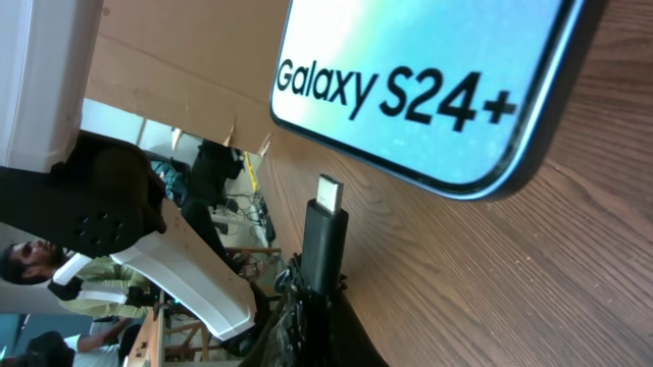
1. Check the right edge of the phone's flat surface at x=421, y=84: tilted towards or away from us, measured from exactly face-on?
towards
